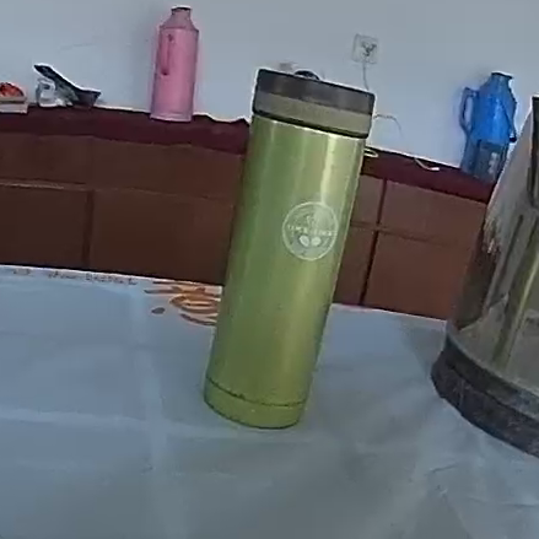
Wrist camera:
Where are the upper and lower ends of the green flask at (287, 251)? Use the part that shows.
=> (316, 77) and (250, 425)
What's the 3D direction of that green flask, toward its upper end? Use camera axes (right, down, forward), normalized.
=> [0.19, -0.96, -0.22]
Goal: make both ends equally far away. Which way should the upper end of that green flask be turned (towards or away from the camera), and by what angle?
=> Turn it 12 degrees away from the camera.
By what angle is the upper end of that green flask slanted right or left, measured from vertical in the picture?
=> 11 degrees right.
